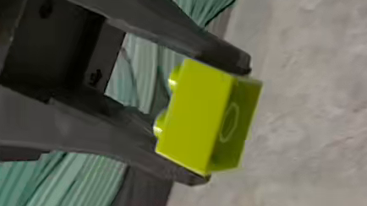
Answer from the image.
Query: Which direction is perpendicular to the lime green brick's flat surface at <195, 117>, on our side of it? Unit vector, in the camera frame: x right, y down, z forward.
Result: [-0.32, -0.02, -0.95]
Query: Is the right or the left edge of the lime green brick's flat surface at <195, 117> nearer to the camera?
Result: Right.
